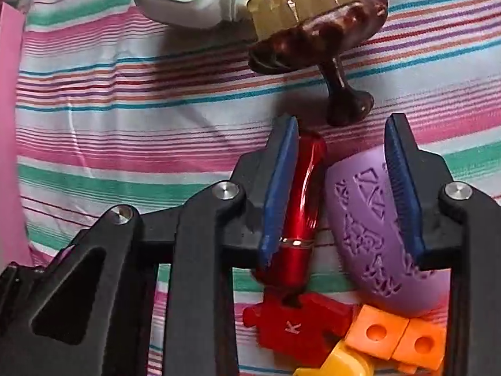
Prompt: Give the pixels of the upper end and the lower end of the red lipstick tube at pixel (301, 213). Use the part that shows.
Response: (315, 133) and (288, 292)

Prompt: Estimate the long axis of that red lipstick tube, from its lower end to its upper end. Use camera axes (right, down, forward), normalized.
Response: [0.21, -0.98, 0.01]

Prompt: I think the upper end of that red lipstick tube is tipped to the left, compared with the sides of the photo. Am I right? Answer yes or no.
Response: No

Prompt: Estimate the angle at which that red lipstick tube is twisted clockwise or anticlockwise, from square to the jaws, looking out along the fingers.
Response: 11° clockwise

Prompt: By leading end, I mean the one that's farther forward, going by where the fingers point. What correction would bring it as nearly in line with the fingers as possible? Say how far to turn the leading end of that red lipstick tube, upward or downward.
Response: Turn it 46° downward

